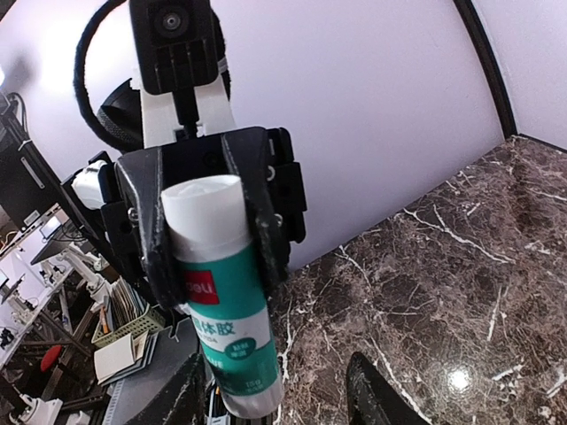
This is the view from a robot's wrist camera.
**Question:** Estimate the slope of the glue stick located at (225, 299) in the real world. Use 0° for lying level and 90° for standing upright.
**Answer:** 65°

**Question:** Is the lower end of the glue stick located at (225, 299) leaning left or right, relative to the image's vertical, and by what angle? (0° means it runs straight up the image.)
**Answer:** right by 16°

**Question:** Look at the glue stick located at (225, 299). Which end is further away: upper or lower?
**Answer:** the lower end

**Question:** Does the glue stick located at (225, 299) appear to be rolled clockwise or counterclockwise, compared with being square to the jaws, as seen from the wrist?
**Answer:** counterclockwise

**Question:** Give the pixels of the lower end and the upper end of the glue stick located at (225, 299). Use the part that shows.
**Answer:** (262, 416) and (196, 179)

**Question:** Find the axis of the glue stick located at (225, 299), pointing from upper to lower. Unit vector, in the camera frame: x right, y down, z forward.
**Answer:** (0.15, 0.95, 0.29)

